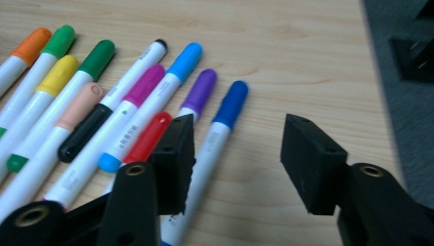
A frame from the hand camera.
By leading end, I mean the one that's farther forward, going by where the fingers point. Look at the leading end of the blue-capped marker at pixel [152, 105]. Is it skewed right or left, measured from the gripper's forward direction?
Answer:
Right.
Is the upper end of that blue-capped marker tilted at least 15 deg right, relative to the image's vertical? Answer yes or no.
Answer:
Yes.
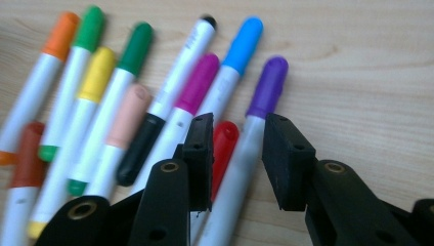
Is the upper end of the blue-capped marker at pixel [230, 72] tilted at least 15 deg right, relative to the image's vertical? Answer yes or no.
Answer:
Yes.
